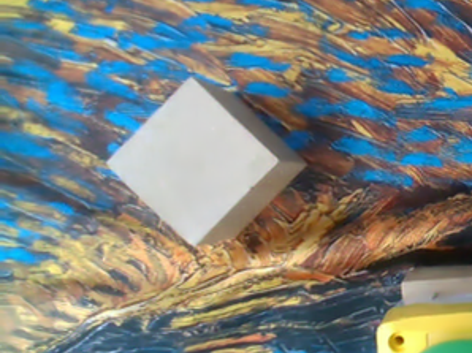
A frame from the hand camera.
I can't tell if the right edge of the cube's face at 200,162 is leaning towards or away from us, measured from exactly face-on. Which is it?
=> towards
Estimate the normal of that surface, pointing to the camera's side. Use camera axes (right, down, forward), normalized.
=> [-0.32, 0.00, -0.95]
